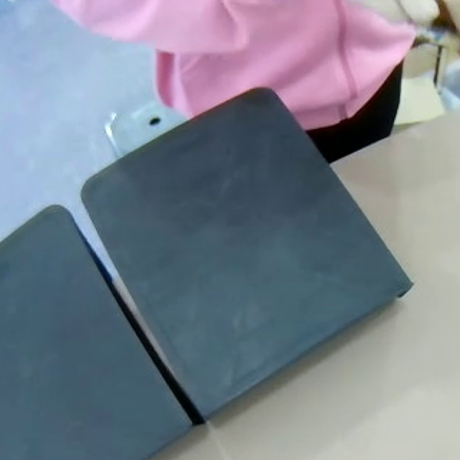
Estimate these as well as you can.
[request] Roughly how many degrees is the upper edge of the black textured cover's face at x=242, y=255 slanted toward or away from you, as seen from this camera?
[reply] away by 20 deg
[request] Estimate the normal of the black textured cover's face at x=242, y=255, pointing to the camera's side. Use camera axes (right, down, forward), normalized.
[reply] x=-0.11, y=-0.38, z=-0.92
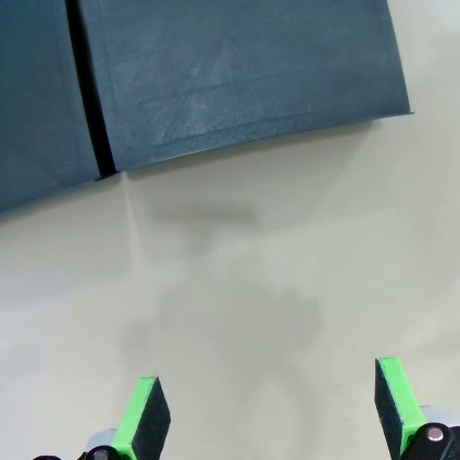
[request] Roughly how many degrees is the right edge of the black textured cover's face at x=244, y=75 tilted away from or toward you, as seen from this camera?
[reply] away by 7 deg
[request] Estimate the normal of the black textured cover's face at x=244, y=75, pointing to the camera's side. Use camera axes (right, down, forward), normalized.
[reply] x=0.08, y=0.14, z=-0.99
